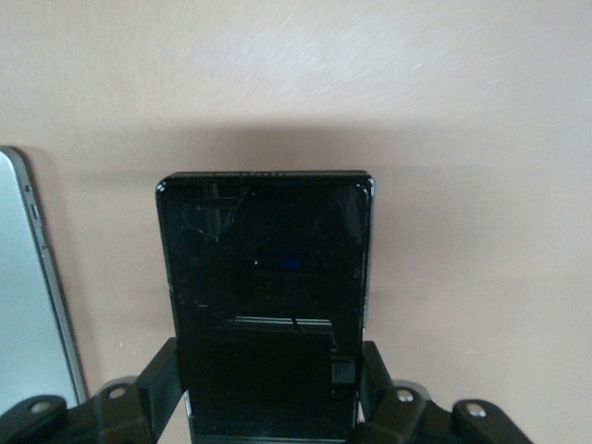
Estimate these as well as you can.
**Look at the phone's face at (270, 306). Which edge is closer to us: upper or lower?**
The upper edge.

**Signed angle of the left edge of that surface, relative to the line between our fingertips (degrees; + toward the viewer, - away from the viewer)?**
-4

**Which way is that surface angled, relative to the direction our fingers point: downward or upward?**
Downward.

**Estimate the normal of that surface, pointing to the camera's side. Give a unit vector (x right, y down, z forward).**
[-0.07, 0.30, -0.95]

